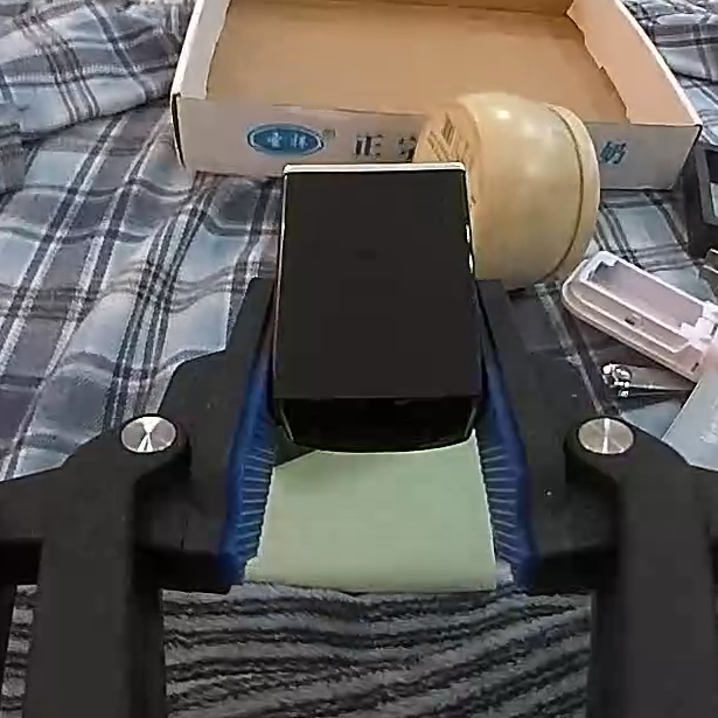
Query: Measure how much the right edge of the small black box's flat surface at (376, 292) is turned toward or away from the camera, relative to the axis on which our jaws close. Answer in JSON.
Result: {"direction": "toward", "degrees": 1}
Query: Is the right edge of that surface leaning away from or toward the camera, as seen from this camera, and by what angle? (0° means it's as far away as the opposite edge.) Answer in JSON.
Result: {"direction": "none", "degrees": 0}
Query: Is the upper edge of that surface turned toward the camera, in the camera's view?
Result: no
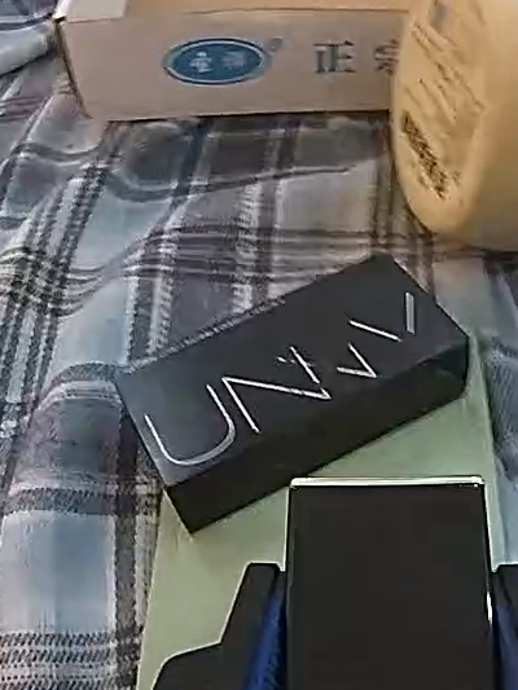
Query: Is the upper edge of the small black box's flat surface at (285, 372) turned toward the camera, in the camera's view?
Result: no
